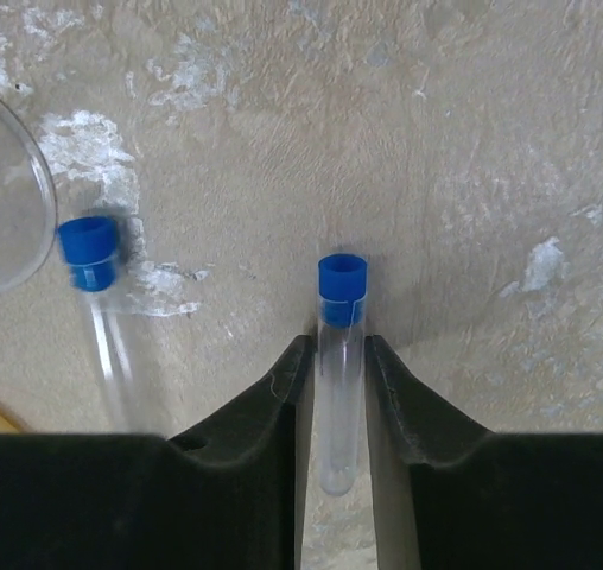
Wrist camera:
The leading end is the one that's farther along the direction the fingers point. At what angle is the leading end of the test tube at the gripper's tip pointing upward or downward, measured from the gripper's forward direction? 72° up
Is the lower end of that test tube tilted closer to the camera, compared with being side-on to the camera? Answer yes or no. No
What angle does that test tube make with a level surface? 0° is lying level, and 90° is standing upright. 6°
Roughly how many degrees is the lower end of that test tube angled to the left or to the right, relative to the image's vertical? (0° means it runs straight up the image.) 1° left
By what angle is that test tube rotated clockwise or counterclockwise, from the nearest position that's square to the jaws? 2° CW
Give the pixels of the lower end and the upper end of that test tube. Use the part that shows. (336, 495) and (342, 254)
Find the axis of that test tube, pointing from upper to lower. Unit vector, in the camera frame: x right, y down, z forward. [0.02, 0.84, 0.54]
